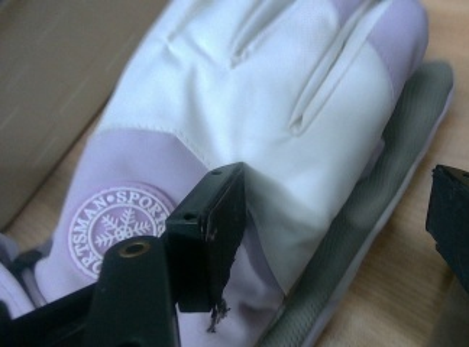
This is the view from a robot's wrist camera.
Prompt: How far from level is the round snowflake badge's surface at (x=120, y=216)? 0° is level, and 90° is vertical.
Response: 23°

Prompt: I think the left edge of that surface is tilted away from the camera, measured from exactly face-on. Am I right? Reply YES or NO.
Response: YES

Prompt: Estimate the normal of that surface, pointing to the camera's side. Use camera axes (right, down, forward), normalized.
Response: [-0.26, -0.06, -0.96]

